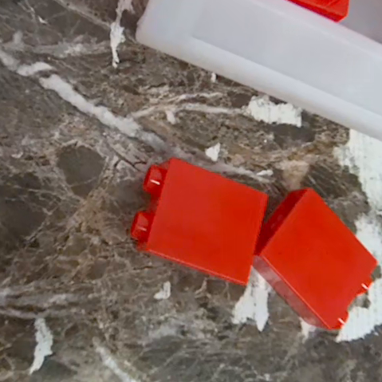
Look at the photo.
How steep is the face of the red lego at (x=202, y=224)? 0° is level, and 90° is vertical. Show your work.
Normal (right, down, forward): x=0.32, y=-0.11, z=-0.94
Up: x=0.34, y=-0.09, z=-0.94
Result: 1 deg.
